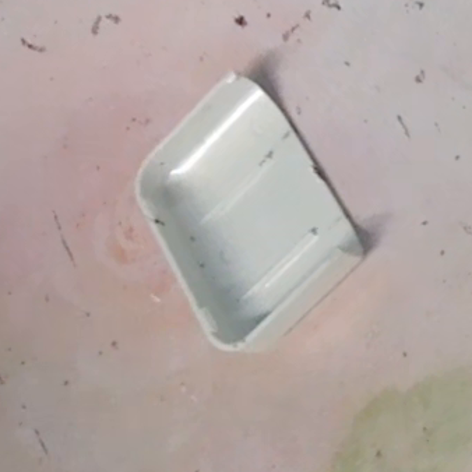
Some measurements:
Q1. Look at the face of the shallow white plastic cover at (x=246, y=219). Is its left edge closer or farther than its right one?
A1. farther

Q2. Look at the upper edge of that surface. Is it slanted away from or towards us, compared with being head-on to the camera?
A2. away from us

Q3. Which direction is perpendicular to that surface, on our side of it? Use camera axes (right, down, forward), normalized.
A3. (-0.59, -0.25, -0.77)

